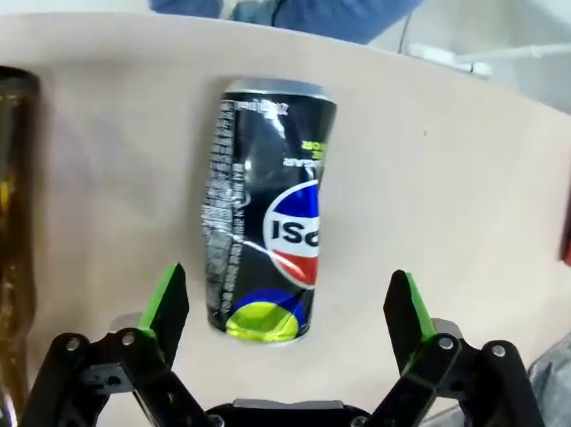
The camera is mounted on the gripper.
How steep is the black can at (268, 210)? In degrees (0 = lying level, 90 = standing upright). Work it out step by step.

Ends: upper (273, 79); lower (261, 341)
Axis, lower to upper (right, down, forward): [0.05, -0.97, -0.22]
Up: [0.35, 0.20, -0.92]
Result: 1°

